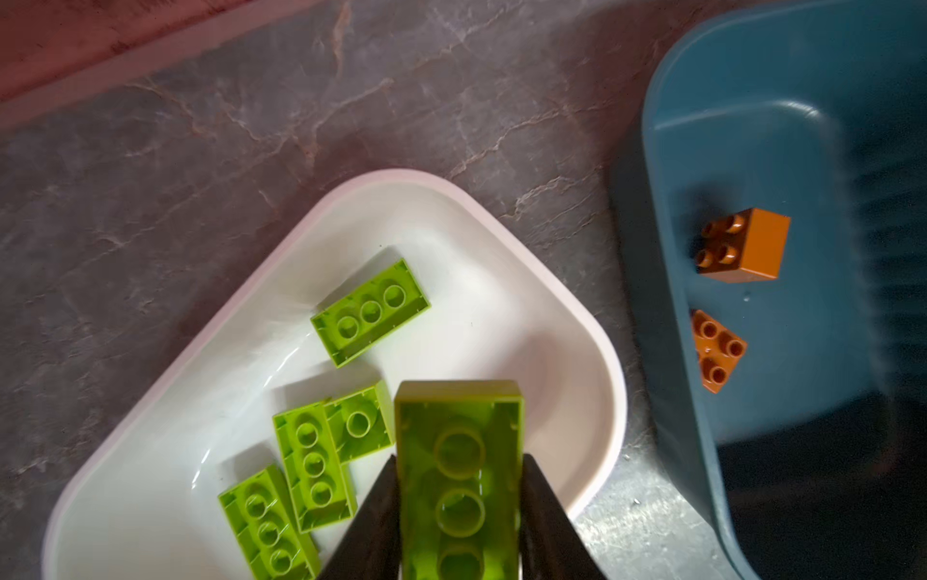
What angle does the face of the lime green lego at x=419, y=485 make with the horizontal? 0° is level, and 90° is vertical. 6°
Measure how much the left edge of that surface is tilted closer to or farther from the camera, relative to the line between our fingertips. closer to the camera by 1°
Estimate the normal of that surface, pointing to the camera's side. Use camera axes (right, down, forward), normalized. (0.04, 0.03, -1.00)
